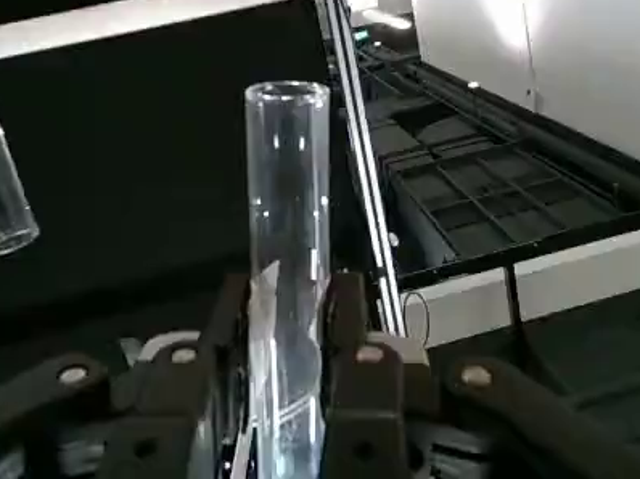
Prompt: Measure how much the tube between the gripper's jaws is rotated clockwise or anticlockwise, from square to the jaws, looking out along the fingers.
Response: 2 deg clockwise

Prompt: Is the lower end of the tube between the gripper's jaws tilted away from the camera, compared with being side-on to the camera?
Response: yes

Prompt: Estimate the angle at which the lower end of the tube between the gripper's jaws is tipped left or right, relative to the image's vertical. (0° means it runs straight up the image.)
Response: 1 deg left

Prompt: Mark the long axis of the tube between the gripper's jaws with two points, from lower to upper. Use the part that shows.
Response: (282, 478) and (291, 82)

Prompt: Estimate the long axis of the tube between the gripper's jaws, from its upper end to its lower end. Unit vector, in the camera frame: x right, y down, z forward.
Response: x=-0.03, y=0.95, z=0.32

